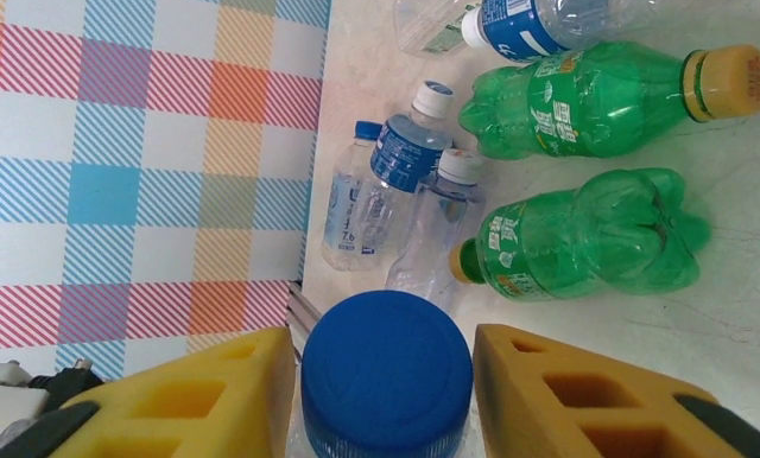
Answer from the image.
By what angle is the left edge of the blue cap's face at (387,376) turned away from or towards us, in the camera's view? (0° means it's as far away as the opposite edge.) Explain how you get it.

Normal (right, down, forward): [-0.03, -0.61, -0.79]
Result: Away from us by 1 degree

